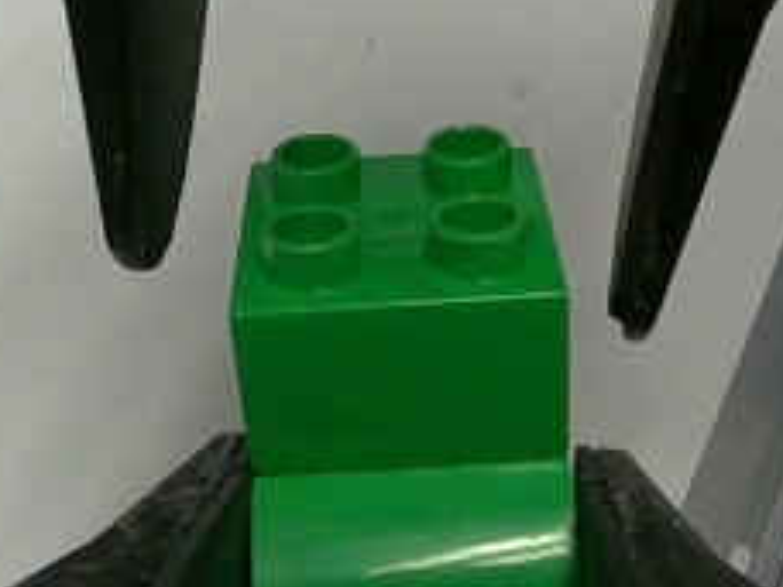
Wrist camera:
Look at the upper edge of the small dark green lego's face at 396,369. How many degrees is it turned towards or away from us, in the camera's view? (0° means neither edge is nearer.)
towards by 31°
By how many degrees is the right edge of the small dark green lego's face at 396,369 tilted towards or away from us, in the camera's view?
away by 2°
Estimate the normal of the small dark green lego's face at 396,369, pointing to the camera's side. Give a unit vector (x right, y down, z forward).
(0.02, 0.46, -0.89)
